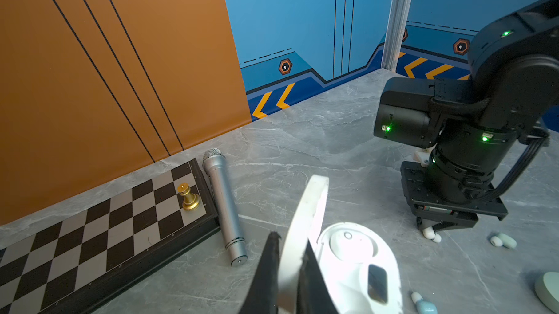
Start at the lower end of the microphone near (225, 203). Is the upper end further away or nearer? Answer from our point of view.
further away
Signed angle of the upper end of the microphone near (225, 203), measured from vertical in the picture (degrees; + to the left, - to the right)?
14
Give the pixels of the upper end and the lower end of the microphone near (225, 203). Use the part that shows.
(211, 148) and (240, 265)
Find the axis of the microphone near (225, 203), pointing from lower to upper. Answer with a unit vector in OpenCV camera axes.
[-0.40, -0.65, 0.64]
